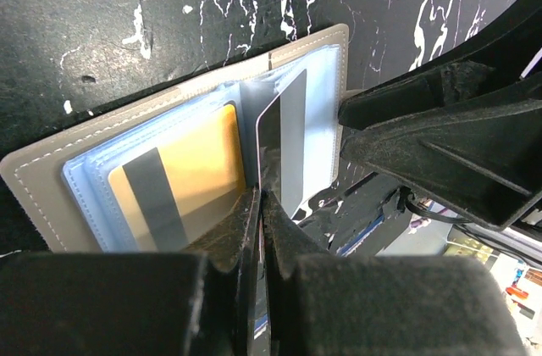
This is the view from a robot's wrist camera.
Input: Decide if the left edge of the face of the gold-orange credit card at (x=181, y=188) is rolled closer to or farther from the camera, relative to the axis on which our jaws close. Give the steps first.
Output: Normal (right, down, forward): x=0.74, y=0.34, z=-0.58
Line between the fingertips: x=1.00, y=0.00, z=0.01
Result: Closer.
